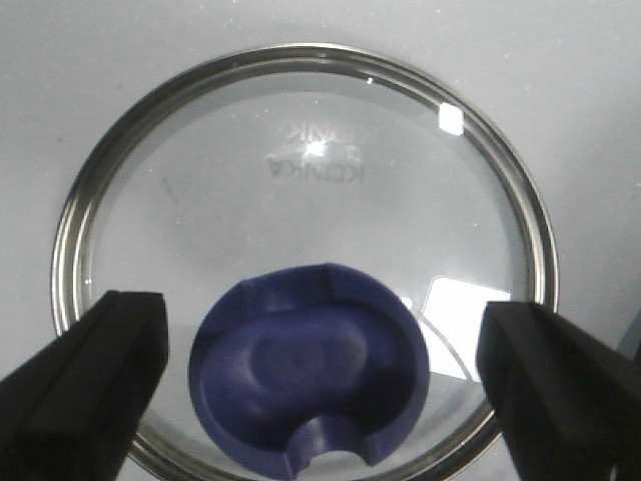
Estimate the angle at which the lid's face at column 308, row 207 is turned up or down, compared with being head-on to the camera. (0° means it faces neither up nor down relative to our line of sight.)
10° down
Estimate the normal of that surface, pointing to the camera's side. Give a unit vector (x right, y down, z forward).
(0.01, 0.24, -0.97)
